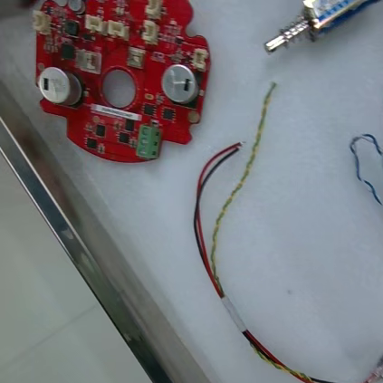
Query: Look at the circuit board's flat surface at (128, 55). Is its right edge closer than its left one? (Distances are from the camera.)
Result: yes
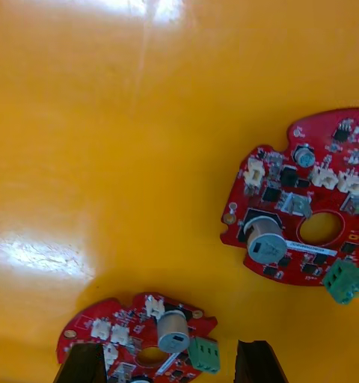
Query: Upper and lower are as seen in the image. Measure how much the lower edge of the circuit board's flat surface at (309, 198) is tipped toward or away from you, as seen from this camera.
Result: 32° away
